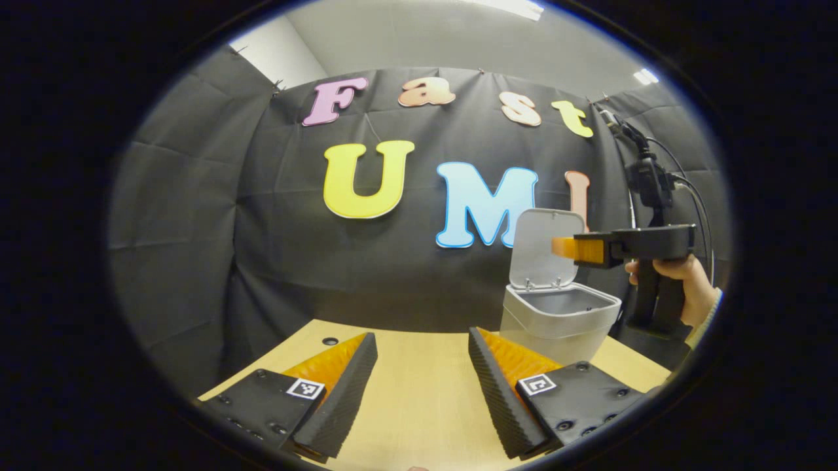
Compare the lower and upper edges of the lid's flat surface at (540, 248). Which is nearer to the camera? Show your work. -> Normal (right, down, forward): (-0.07, 0.09, -0.99)
Result: upper
